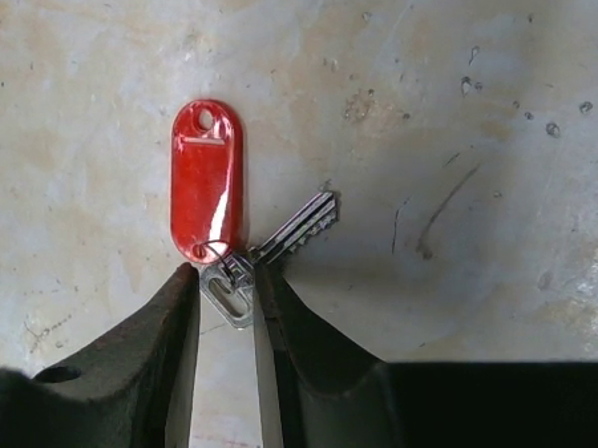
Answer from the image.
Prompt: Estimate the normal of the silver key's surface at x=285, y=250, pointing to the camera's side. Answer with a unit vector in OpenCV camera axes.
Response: [-0.27, 0.31, -0.91]

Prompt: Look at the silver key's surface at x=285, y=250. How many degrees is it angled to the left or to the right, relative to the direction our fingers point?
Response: 26 degrees left

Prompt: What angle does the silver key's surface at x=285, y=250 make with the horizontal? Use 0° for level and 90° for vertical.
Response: 6 degrees

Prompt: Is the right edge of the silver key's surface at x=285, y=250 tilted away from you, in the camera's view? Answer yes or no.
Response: No

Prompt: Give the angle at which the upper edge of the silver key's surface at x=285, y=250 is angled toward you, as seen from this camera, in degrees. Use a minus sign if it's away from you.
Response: 22

